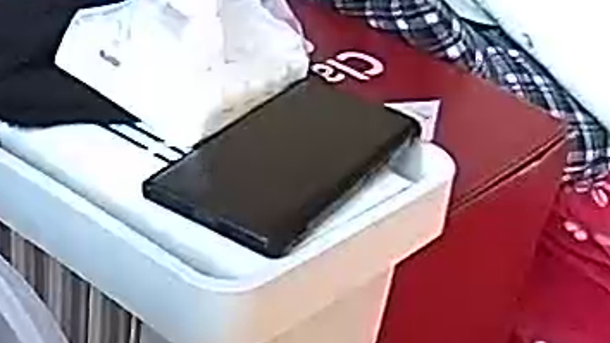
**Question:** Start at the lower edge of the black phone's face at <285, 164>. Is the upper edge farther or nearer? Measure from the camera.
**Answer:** farther

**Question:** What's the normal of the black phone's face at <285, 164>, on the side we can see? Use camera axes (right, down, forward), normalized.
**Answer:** (0.20, -0.82, -0.54)

